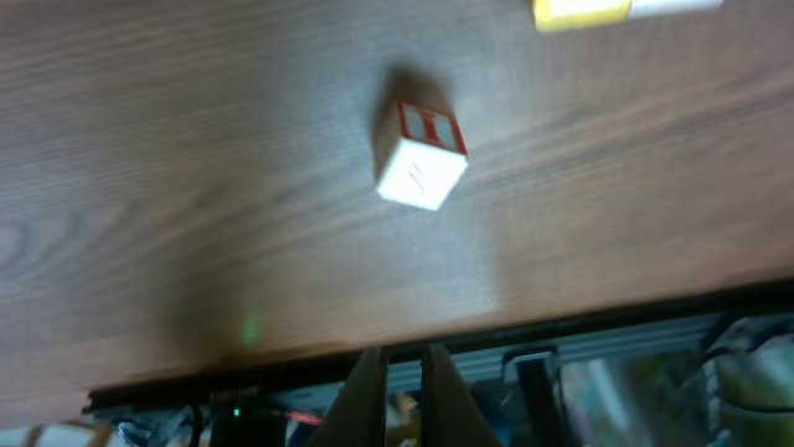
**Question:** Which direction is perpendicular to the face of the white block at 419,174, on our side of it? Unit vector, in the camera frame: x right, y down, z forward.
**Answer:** x=0.06, y=0.74, z=-0.67

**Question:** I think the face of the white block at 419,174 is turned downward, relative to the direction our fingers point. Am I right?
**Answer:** Yep

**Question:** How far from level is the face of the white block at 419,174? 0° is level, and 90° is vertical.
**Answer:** 1 deg

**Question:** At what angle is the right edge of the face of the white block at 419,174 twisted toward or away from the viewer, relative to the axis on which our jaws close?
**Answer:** 4 deg away

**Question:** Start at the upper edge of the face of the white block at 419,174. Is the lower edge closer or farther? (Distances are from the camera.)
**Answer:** Farther

